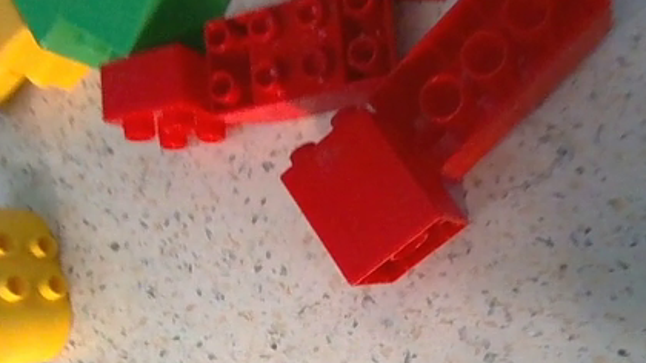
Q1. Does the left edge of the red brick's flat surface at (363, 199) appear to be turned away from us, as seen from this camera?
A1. Yes.

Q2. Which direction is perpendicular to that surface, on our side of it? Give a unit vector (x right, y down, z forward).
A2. (-0.45, -0.12, -0.88)

